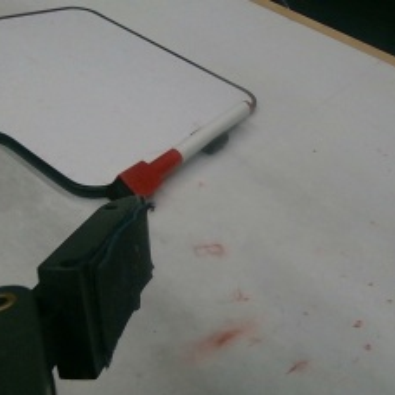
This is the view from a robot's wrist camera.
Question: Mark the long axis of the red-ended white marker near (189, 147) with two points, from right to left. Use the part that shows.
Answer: (252, 102) and (125, 192)

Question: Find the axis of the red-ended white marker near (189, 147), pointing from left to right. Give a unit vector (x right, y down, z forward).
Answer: (0.61, -0.53, 0.59)

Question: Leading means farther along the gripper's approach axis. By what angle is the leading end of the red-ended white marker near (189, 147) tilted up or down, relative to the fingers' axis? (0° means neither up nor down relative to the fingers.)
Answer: 22° up.

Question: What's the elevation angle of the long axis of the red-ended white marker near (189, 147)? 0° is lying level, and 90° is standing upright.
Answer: 3°.

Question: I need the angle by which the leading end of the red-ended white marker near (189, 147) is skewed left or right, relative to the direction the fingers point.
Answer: 34° right.

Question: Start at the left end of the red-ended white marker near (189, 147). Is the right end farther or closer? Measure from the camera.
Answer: Farther.

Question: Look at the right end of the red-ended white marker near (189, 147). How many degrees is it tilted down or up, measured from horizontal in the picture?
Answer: 35° up.

